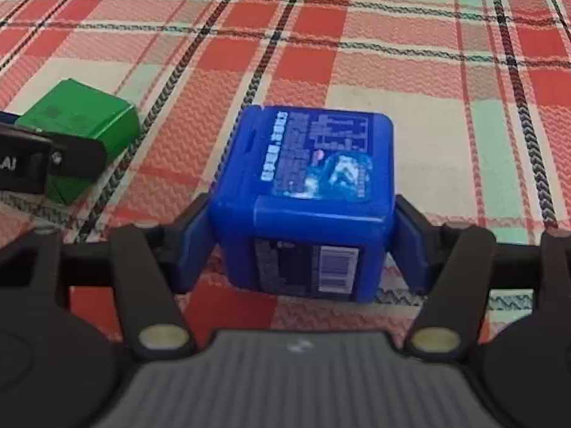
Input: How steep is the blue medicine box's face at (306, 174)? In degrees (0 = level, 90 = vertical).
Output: 2°
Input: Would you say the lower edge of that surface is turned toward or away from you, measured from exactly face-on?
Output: toward me
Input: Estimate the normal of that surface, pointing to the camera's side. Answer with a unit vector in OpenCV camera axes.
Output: [-0.07, -0.61, -0.79]
